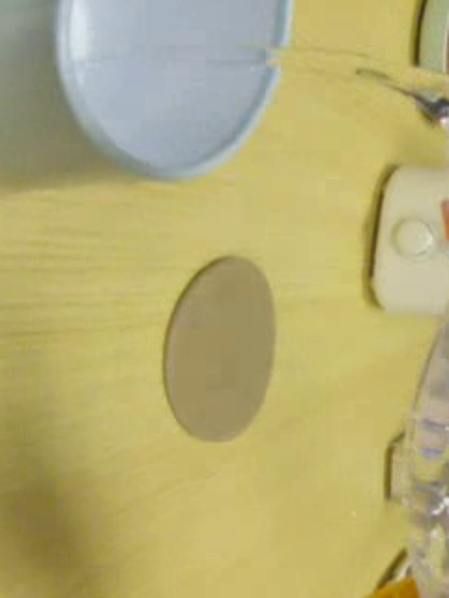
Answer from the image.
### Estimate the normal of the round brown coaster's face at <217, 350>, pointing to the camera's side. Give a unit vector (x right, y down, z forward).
(0.81, 0.03, -0.58)

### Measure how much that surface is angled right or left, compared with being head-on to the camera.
54 deg right.

